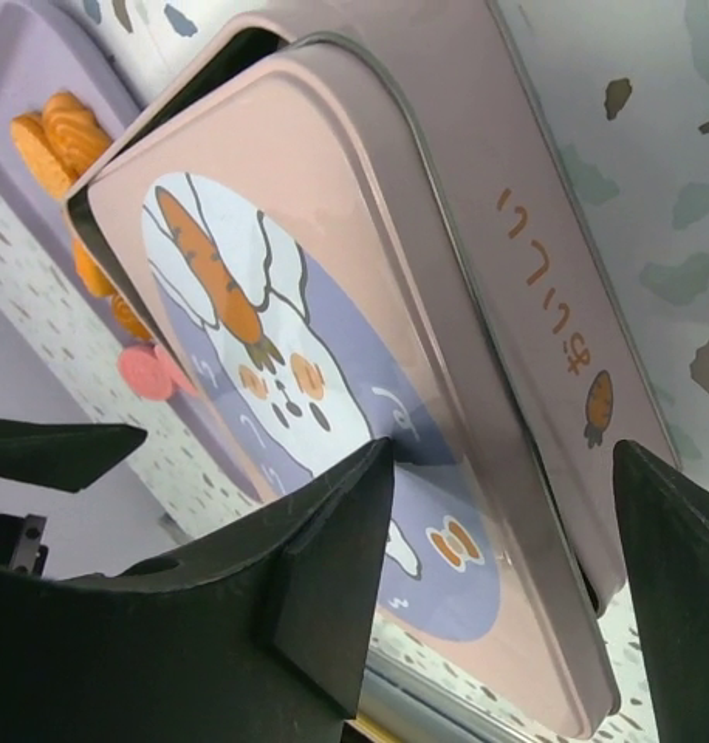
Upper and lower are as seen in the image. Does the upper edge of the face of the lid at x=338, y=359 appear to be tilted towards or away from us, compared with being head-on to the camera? towards
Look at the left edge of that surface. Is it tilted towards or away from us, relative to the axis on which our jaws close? away
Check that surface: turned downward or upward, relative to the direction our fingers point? up
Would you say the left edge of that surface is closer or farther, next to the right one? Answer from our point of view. farther
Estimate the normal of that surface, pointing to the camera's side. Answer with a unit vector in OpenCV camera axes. x=-0.75, y=0.49, z=-0.44
